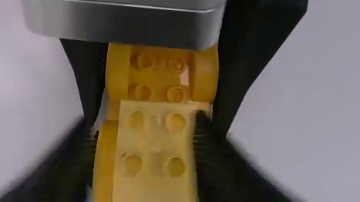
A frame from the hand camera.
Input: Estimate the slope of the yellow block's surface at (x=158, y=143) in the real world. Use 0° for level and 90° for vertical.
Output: 4°.
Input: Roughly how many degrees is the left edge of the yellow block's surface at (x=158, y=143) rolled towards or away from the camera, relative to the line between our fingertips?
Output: 3° away.
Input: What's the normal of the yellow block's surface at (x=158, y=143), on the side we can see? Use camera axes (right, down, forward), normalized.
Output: (0.06, -0.17, -0.98)
